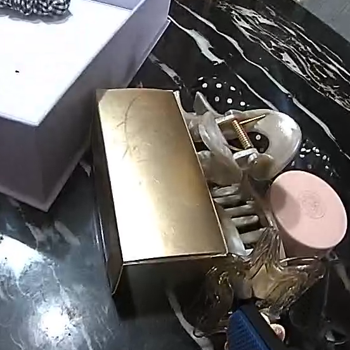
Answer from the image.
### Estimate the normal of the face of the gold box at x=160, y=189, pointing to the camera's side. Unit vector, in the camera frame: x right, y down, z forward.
x=0.24, y=-0.61, z=-0.76

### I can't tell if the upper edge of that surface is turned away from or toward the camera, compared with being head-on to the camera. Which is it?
away from the camera

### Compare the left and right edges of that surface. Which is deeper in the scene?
the right edge

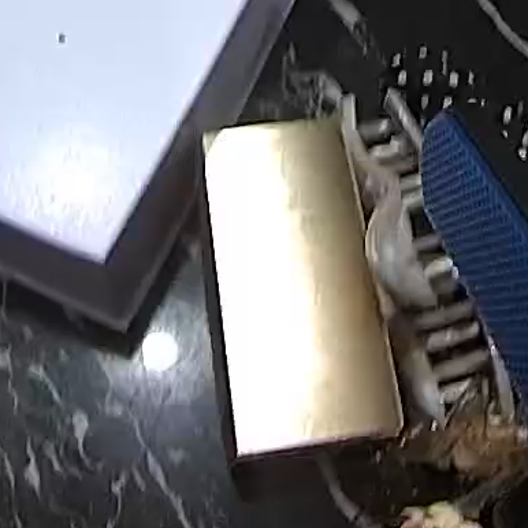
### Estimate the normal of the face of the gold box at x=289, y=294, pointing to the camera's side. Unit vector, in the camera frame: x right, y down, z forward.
x=0.08, y=-0.32, z=-0.94

